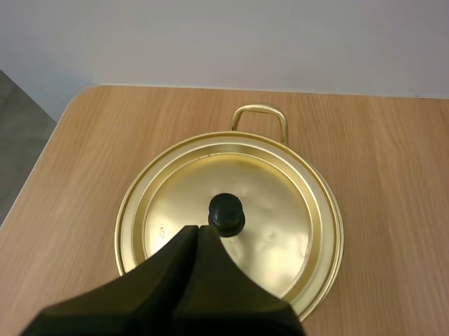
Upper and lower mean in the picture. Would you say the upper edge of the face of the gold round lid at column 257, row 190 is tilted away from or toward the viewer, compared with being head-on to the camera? Away
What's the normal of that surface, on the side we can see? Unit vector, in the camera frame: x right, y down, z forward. (-0.03, -0.50, -0.86)
